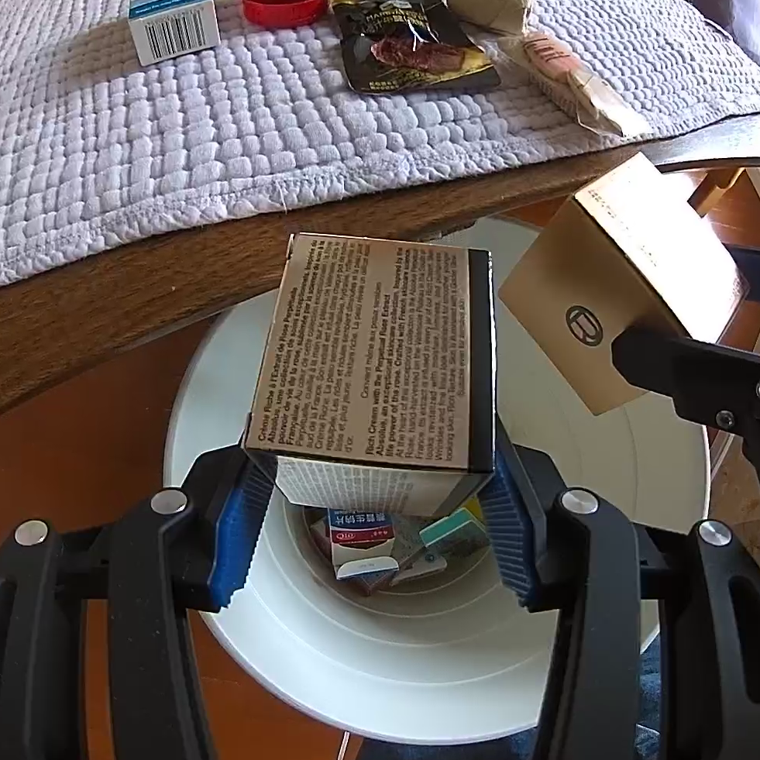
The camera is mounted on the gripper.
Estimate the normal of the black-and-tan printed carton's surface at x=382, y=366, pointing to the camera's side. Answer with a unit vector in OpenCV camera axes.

(0.04, -0.42, -0.91)

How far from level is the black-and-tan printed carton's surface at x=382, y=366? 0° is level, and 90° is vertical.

7 deg

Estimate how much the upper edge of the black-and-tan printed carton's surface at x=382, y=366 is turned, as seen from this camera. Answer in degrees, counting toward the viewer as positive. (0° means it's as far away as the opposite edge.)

-26

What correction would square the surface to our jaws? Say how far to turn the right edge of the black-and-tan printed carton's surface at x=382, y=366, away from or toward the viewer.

0 deg

